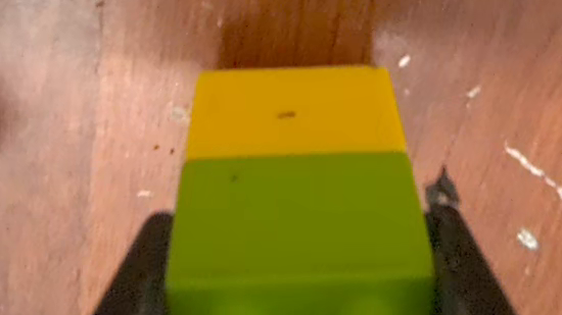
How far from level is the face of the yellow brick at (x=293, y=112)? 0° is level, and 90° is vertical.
88°.
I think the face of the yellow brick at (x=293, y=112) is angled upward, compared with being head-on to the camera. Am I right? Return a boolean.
True
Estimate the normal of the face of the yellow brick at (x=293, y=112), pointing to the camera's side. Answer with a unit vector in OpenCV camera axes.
(-0.01, -0.79, -0.61)
